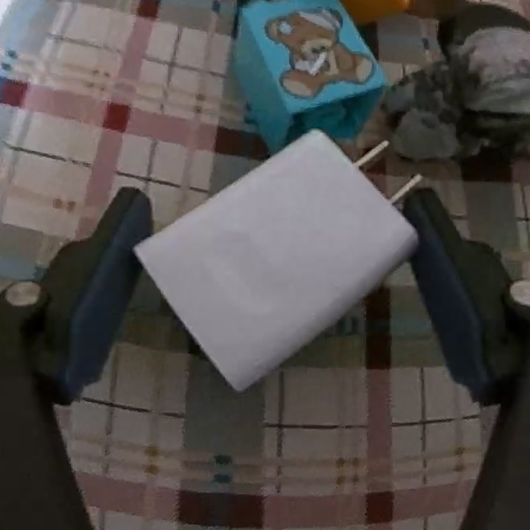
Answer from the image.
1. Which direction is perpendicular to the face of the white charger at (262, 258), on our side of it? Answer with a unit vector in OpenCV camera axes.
x=-0.02, y=-0.21, z=-0.98
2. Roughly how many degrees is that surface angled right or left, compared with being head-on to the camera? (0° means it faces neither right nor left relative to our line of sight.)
2 degrees left
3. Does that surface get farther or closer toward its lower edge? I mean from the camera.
Closer
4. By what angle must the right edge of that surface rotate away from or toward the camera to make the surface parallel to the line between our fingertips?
Turn it 1 degree away from the camera
